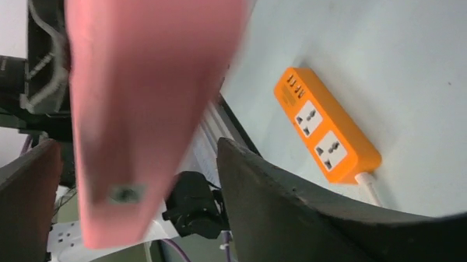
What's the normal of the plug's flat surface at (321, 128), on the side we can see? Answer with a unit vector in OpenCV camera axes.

(-0.85, -0.06, -0.53)

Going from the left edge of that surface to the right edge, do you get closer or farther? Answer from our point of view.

closer

